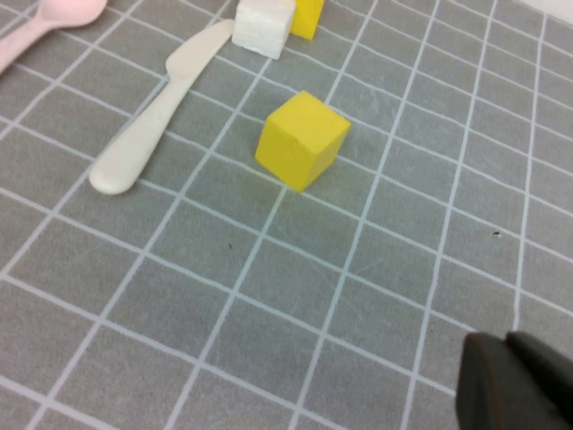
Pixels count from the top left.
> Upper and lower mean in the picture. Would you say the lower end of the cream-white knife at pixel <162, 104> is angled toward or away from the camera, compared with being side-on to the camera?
Toward the camera.
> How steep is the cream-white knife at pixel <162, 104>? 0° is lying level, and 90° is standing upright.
3°.
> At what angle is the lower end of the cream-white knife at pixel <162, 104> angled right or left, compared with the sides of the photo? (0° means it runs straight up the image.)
Left by 33°.
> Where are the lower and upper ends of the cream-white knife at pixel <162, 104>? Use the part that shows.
<104, 194> and <222, 11>
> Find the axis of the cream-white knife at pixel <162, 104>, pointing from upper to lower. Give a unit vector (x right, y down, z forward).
[-0.23, 0.71, -0.66]
